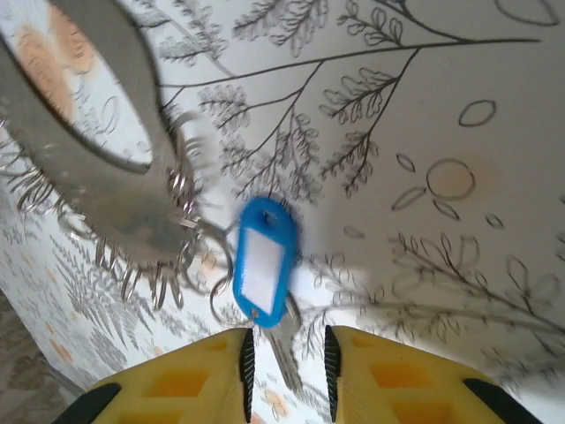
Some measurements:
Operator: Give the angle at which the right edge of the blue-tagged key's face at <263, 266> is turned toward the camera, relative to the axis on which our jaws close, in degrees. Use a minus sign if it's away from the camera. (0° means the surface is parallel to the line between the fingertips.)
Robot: 35
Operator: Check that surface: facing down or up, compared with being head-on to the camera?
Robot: Down.
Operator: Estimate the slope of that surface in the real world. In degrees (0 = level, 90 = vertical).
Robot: 6°.
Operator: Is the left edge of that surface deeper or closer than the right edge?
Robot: Deeper.
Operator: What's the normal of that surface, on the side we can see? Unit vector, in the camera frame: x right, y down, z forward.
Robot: [-0.57, 0.32, -0.76]
